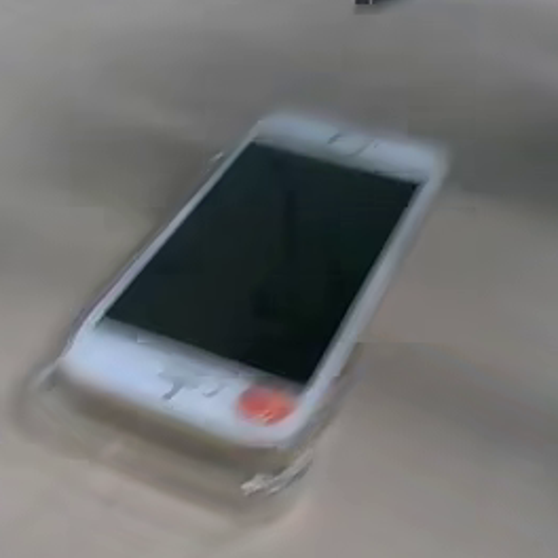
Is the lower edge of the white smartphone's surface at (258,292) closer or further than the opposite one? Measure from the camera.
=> Closer
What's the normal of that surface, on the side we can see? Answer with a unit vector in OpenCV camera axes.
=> [0.17, -0.79, -0.59]
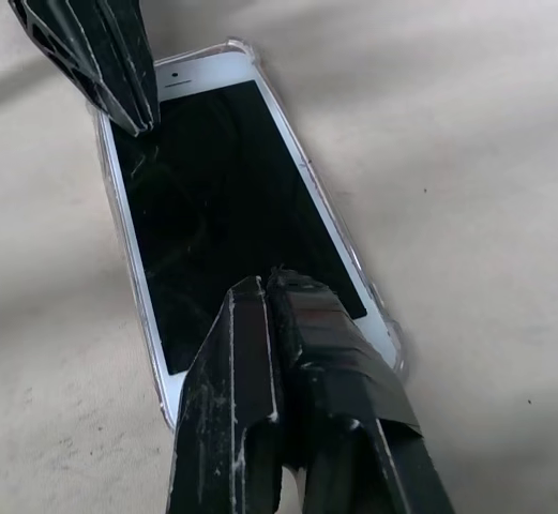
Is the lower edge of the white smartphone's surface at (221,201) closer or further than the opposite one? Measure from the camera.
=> Closer
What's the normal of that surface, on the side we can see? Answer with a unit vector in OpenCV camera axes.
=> [0.09, -0.38, -0.92]
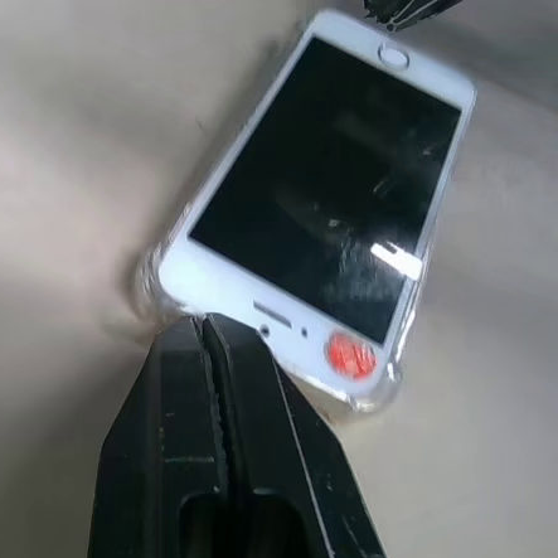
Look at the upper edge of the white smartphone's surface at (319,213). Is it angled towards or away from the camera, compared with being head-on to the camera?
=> Away
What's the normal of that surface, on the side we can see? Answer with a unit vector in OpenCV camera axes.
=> [0.36, -0.47, -0.80]
